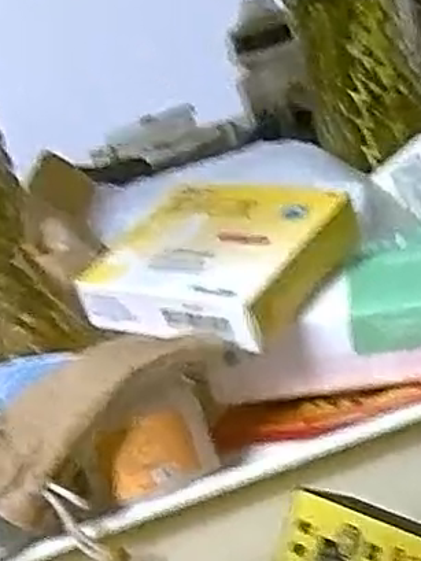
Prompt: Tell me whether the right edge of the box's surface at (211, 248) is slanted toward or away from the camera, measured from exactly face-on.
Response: Toward

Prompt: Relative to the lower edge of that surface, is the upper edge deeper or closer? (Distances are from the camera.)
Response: Deeper

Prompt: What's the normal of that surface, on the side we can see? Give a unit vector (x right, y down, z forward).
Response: [-0.30, -0.80, -0.51]

